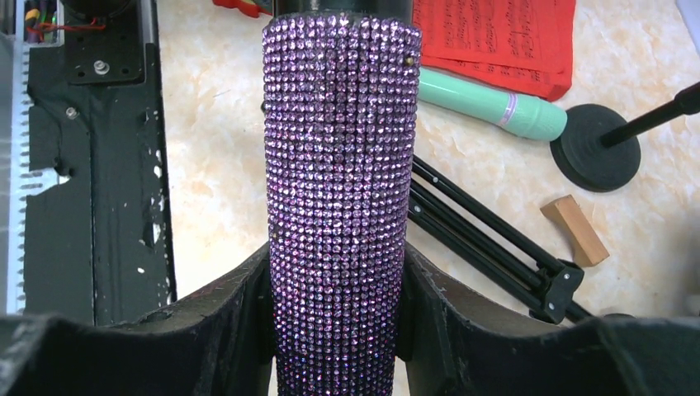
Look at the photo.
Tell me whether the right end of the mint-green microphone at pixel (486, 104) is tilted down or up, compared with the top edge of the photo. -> Down
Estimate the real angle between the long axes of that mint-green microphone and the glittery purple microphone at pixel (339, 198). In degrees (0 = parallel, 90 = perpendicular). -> 72°
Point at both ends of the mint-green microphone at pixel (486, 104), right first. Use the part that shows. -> (563, 130) and (416, 81)
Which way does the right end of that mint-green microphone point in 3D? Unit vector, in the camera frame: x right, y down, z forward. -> x=0.94, y=0.33, z=-0.05
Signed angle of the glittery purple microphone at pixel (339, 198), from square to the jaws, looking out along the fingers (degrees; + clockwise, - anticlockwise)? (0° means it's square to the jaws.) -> 0
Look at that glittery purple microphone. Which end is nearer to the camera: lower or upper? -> The upper end
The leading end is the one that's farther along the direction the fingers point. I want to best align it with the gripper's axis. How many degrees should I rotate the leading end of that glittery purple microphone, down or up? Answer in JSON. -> {"turn": "down", "degrees": 54}
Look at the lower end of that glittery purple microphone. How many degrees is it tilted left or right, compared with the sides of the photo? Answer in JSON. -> {"direction": "none", "degrees": 0}
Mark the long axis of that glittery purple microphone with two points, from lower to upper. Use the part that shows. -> (340, 395) and (338, 0)
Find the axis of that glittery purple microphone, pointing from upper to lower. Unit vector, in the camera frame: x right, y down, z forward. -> x=0.00, y=0.97, z=0.23
